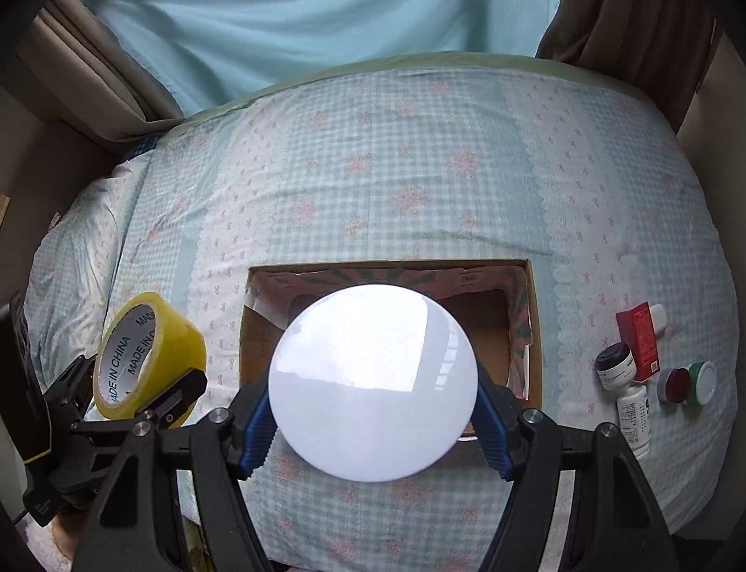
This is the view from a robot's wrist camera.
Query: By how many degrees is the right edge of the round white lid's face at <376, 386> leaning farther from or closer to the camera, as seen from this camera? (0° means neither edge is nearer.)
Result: 3° closer
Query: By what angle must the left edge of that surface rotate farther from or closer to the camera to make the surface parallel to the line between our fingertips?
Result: turn it 3° closer to the camera
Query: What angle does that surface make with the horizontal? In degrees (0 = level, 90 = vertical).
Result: 21°
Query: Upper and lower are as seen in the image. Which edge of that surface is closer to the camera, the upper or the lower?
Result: lower
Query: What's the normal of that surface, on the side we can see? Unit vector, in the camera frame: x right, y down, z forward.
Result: (-0.05, -0.53, -0.84)
